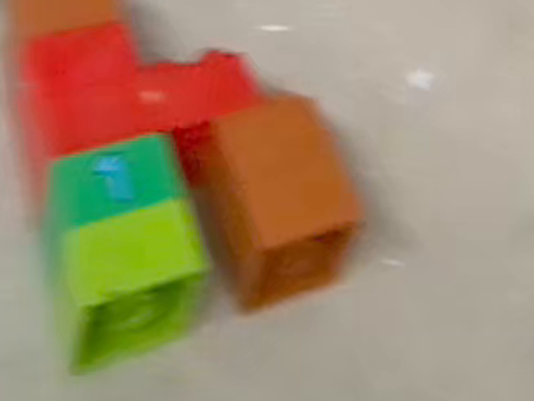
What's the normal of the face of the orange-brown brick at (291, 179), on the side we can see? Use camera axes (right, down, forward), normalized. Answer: (0.22, -0.53, -0.82)
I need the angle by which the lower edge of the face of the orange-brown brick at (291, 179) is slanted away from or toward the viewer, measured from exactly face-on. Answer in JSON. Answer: {"direction": "toward", "degrees": 34}
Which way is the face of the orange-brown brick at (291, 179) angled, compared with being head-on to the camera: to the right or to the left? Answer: right
